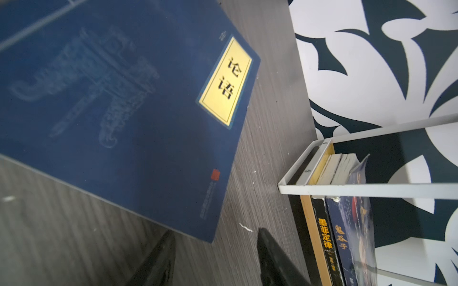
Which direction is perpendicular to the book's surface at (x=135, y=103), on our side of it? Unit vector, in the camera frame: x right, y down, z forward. x=0.74, y=-0.16, z=-0.65
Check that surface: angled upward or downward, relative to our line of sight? up
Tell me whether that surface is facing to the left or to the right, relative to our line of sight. right
